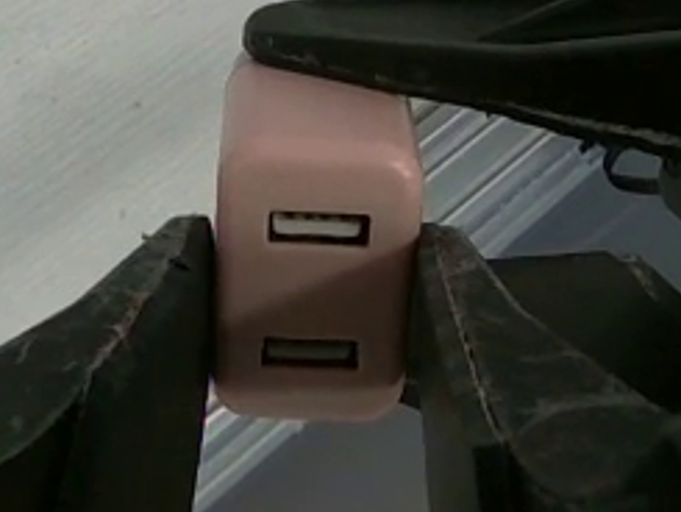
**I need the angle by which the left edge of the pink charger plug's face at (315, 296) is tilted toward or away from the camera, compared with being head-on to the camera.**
Toward the camera by 2°

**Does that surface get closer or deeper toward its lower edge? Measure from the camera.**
Deeper

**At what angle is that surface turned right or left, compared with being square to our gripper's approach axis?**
Right by 5°

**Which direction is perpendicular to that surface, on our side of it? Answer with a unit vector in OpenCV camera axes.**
[0.05, 0.44, -0.90]

